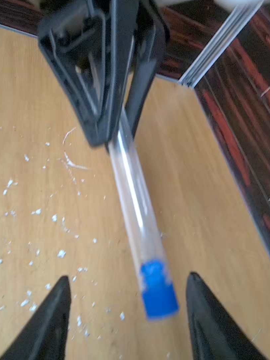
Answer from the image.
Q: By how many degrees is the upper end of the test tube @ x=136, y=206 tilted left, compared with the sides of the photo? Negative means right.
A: 14
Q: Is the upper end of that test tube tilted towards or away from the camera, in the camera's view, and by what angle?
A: Away by 13 deg
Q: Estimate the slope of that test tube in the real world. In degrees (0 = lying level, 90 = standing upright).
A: 5 deg
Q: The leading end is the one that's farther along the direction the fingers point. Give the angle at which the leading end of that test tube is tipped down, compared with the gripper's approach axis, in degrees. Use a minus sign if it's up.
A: -40
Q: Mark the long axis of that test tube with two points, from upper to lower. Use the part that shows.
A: x=113, y=112 and x=163, y=317
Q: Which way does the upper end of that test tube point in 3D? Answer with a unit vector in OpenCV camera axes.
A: x=-0.25, y=-0.92, z=0.30
